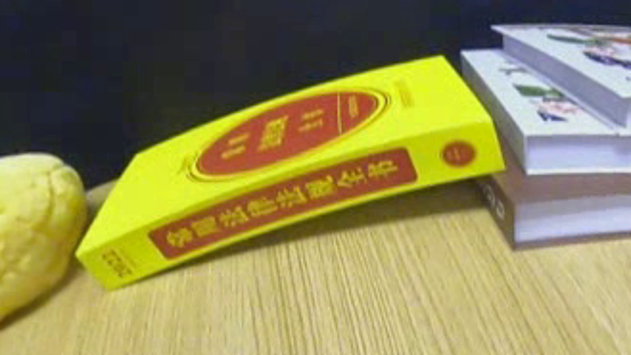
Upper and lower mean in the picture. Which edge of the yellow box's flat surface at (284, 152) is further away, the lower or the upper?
Upper

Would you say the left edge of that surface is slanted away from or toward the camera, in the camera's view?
Away

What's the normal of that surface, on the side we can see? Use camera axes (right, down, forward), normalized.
x=-0.38, y=-0.81, z=-0.44

